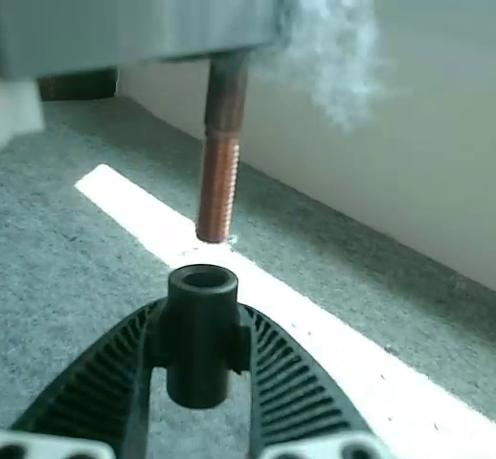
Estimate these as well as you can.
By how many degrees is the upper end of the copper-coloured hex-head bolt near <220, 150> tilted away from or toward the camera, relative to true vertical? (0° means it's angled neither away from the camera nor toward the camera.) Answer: away from the camera by 3 degrees
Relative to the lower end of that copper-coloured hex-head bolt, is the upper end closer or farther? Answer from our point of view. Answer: closer
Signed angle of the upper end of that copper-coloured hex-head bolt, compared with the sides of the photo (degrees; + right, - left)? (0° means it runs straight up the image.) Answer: 6
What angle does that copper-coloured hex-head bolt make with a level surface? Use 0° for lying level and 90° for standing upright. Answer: 84 degrees
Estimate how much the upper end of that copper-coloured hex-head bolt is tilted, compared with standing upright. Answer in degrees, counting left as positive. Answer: 5
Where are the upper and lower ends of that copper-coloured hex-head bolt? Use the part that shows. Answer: <231, 49> and <211, 242>
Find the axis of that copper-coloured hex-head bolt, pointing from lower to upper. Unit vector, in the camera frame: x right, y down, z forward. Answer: [0.13, -0.88, -0.45]
